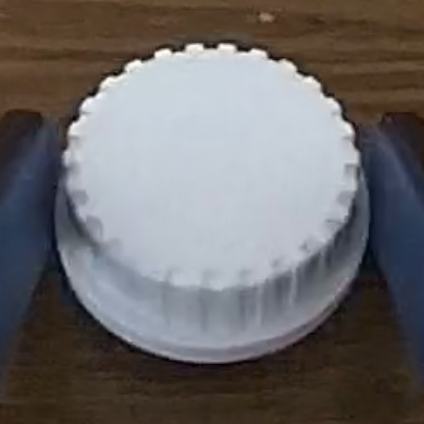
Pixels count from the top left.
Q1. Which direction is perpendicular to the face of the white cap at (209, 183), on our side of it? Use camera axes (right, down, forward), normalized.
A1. [-0.01, -0.57, -0.82]

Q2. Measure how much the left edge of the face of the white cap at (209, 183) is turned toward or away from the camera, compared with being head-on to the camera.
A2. 0°

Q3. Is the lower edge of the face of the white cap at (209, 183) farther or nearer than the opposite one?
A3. nearer

